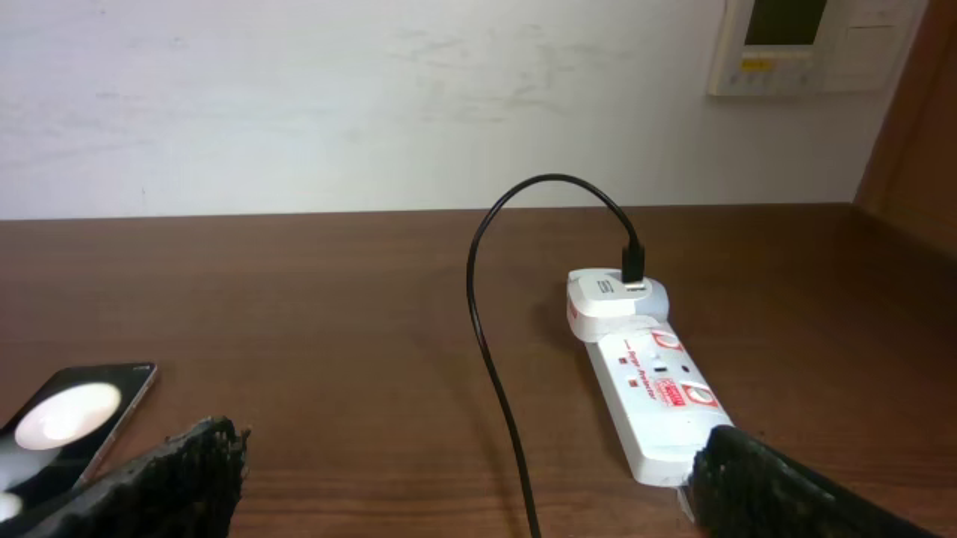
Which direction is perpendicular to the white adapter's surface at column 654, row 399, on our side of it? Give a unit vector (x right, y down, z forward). [0.00, -0.86, -0.52]
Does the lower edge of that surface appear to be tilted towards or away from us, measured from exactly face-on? Towards
